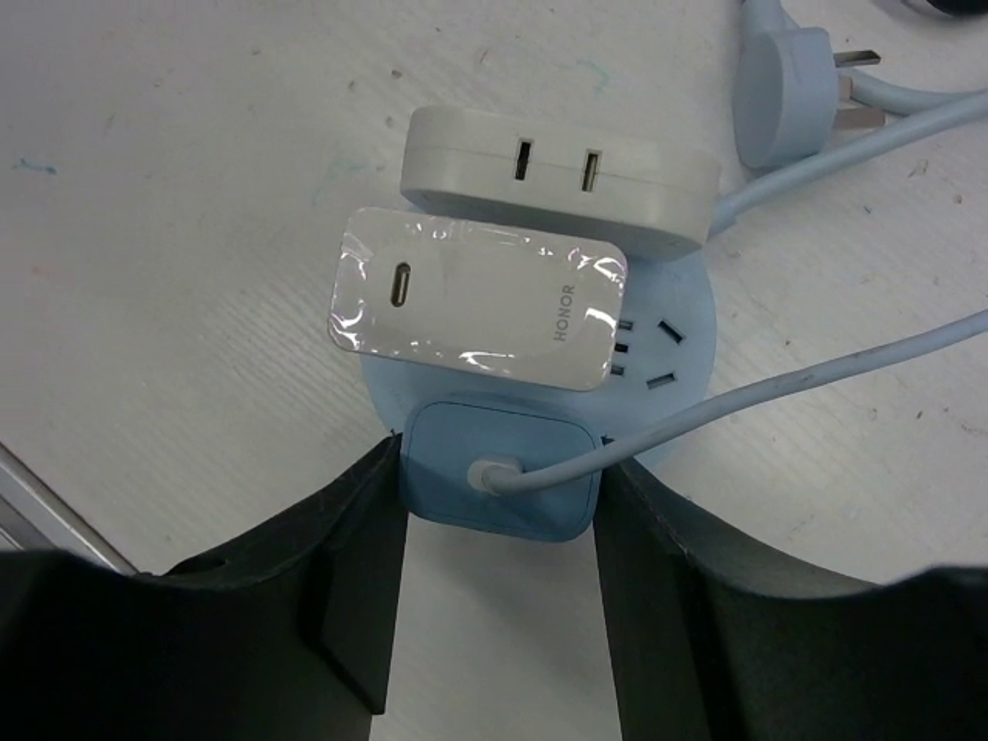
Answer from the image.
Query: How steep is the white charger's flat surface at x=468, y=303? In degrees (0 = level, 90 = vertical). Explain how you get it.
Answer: Normal (right, down, forward): (-0.13, 0.00, -0.99)
Up: (-0.10, -0.03, -0.99)
Result: 2 degrees
